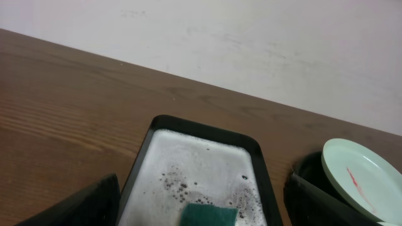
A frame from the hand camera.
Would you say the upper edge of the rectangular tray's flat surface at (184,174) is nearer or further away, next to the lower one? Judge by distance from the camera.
Further away.

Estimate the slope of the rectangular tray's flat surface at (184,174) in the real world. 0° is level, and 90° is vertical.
2°.

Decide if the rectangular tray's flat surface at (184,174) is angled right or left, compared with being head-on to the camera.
Right.

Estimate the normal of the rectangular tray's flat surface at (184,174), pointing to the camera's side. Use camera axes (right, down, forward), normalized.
[0.29, -0.79, -0.54]

